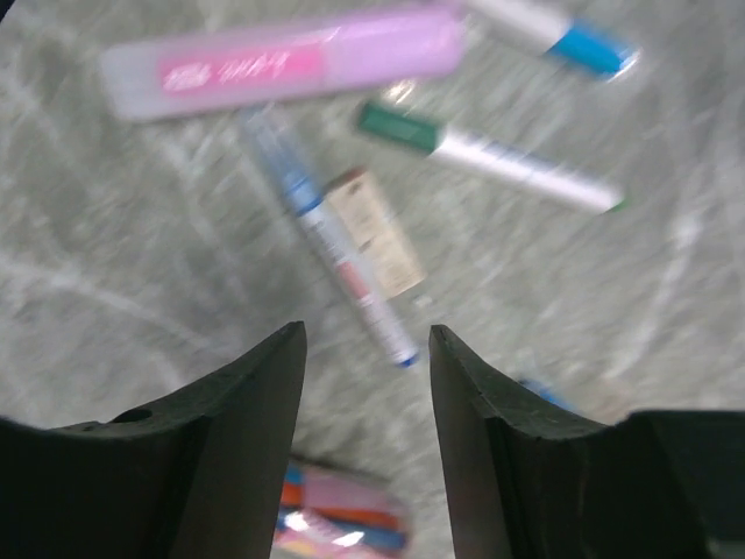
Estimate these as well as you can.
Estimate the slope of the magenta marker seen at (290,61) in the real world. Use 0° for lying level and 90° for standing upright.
2°.

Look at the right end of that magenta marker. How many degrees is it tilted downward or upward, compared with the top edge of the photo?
9° upward.

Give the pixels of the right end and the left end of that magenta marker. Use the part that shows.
(462,35) and (106,90)

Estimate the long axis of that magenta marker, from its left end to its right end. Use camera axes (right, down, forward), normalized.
(0.98, -0.18, 0.05)

